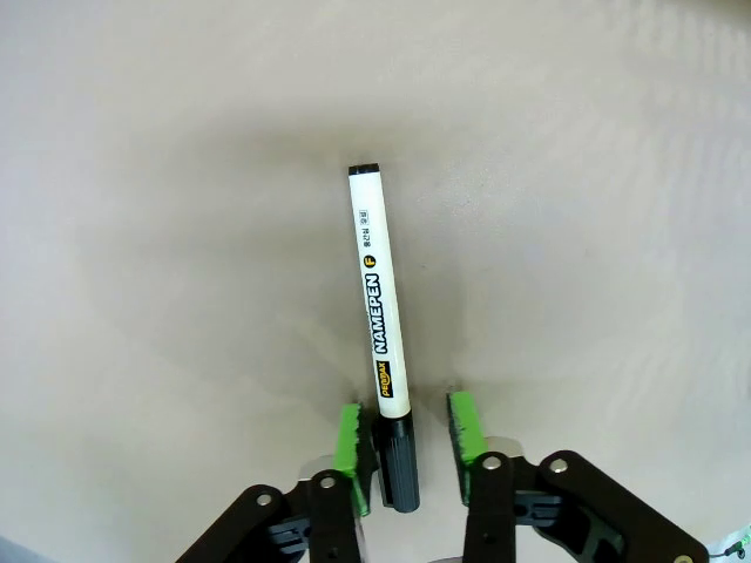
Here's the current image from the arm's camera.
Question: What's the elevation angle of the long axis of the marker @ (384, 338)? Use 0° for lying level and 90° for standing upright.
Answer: 4°

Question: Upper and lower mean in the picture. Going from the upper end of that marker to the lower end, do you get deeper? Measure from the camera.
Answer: yes

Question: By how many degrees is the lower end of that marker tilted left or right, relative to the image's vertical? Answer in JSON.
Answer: {"direction": "right", "degrees": 7}

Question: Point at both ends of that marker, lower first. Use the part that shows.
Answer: (404, 512) and (364, 164)

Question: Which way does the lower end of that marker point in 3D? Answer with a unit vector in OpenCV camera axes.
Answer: (0.11, 0.97, 0.22)

